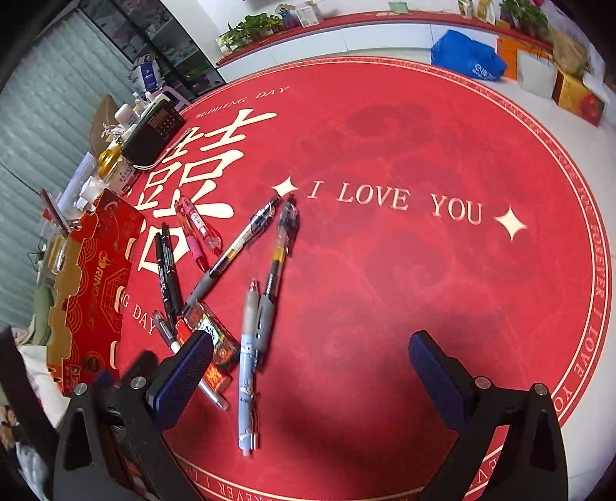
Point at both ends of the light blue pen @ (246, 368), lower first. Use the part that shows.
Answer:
(247, 456) and (252, 278)
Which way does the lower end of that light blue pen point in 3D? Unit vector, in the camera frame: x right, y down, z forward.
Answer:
x=-0.01, y=0.90, z=-0.43
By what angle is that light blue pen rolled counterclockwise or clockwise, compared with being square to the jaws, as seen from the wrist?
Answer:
clockwise by 1 degree
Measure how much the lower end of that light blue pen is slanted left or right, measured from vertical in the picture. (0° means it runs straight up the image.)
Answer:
left by 2 degrees
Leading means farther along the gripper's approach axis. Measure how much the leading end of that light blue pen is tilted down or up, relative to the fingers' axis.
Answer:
up by 53 degrees
